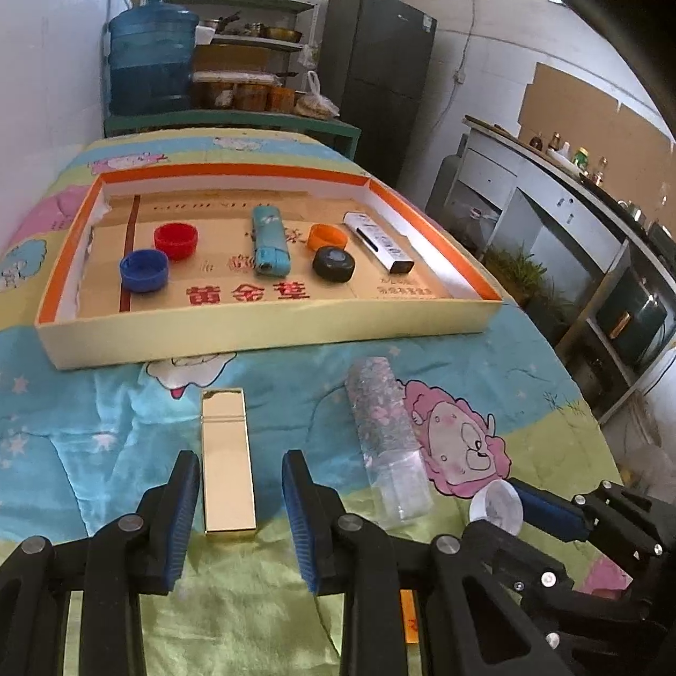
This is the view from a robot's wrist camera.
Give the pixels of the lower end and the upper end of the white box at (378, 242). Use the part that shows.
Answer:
(407, 274) and (347, 211)
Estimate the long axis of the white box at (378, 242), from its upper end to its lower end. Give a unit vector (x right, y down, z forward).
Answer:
x=0.46, y=0.75, z=-0.48
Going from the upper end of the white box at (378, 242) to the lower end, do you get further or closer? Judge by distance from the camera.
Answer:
closer
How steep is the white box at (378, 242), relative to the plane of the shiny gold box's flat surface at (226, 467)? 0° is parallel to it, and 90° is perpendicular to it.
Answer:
3°
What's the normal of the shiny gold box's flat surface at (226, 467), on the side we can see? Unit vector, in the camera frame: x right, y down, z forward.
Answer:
x=0.30, y=-0.68, z=-0.67
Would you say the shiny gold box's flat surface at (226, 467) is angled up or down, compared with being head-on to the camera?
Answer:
up
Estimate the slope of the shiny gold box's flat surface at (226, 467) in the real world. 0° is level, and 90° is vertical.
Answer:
1°
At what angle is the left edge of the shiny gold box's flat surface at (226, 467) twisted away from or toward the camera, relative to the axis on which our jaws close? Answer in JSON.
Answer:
{"direction": "toward", "degrees": 4}
